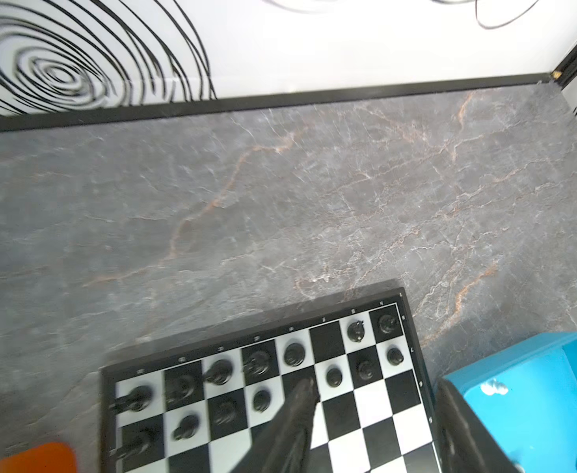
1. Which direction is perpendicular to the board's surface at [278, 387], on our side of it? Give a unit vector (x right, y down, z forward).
x=-0.10, y=-0.33, z=-0.94
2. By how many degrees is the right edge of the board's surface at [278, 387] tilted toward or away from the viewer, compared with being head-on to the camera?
7 degrees toward the viewer
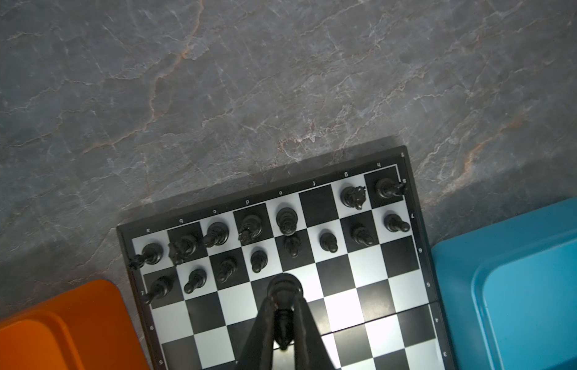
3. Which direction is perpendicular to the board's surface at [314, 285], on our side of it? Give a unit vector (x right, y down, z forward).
x=0.03, y=0.01, z=-1.00
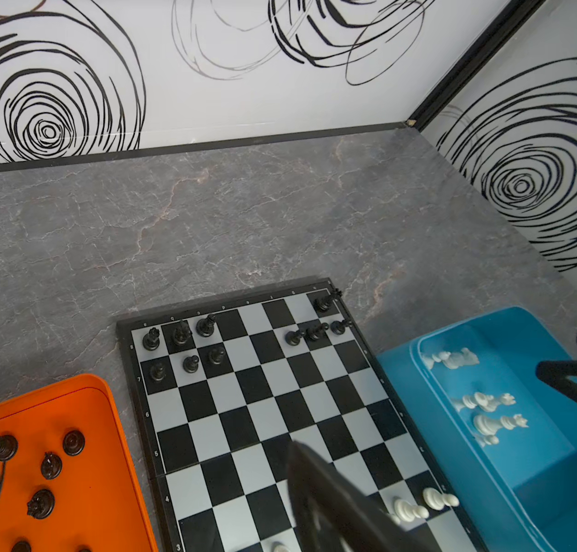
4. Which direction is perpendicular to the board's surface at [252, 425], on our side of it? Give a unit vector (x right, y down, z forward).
x=0.47, y=-0.51, z=-0.72
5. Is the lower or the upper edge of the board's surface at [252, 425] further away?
the upper edge
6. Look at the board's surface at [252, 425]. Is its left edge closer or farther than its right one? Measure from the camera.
closer
